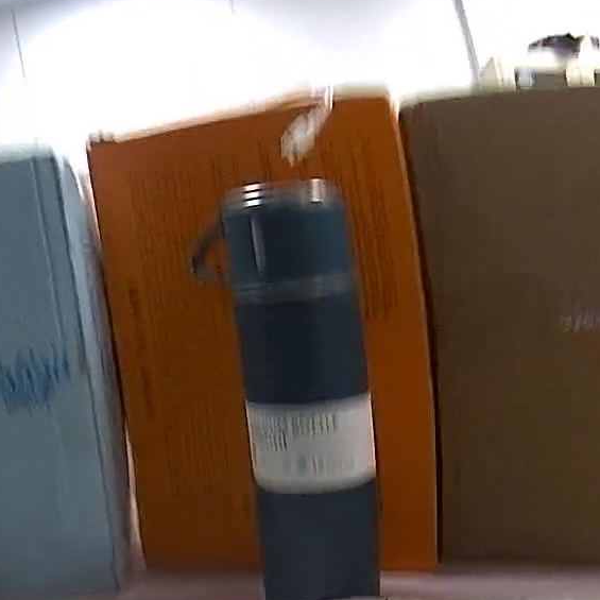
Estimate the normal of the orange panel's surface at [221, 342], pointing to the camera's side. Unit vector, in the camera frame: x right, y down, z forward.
(-0.27, 0.06, -0.96)

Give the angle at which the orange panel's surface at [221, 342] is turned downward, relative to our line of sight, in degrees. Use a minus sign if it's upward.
7

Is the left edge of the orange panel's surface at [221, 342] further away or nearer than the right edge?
Further away

